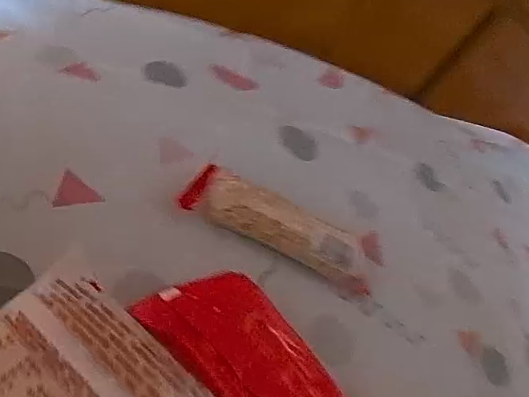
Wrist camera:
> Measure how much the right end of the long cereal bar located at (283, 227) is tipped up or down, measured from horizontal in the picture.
Down by 29°.
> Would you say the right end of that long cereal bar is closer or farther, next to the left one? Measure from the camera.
Farther.
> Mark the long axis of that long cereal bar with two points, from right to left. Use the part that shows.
(375, 280) and (188, 178)
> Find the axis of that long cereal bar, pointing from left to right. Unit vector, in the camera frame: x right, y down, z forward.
x=0.87, y=0.47, z=0.18
